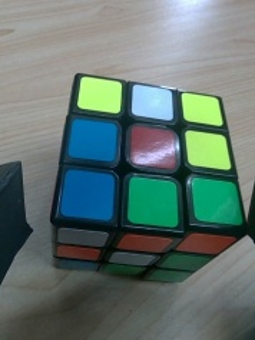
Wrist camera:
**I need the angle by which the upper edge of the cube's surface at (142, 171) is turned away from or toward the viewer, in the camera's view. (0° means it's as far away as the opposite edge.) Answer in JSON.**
{"direction": "away", "degrees": 29}

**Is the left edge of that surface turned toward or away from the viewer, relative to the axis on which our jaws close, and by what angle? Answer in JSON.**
{"direction": "toward", "degrees": 6}

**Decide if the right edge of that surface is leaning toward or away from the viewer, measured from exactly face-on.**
Away.

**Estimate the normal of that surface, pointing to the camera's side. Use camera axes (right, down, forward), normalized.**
(0.16, -0.49, -0.86)

